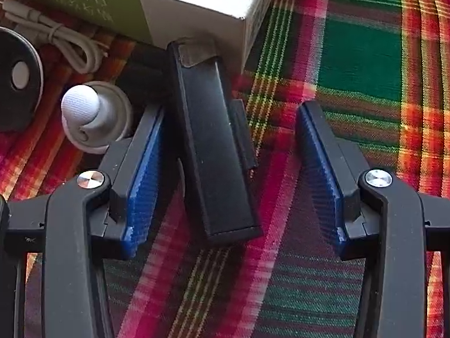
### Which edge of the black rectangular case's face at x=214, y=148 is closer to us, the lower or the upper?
Lower.

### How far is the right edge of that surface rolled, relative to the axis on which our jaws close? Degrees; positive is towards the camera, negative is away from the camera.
-5

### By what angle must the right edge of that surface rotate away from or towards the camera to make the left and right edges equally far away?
Turn it towards the camera by 4 degrees.

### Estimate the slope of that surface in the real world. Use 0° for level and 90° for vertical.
5 degrees.

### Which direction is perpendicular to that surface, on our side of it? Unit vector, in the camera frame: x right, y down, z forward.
(0.09, -0.26, -0.96)

